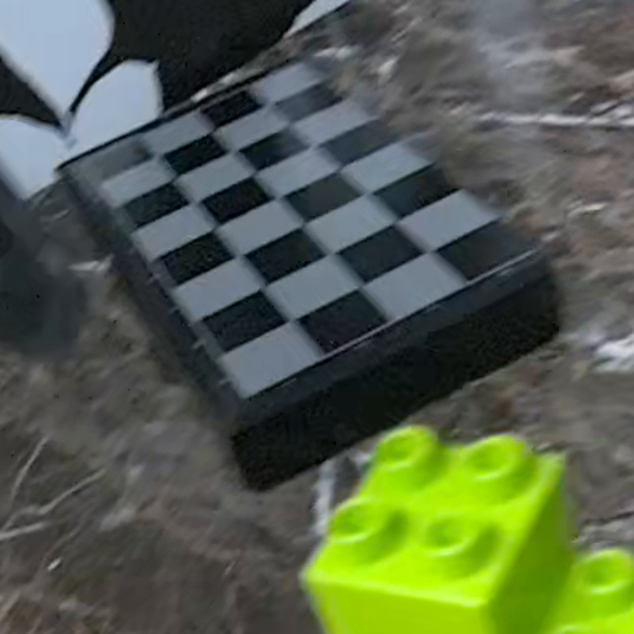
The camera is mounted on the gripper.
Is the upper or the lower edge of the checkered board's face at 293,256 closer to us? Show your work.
Normal (right, down, forward): [-0.28, -0.83, -0.49]
Result: lower

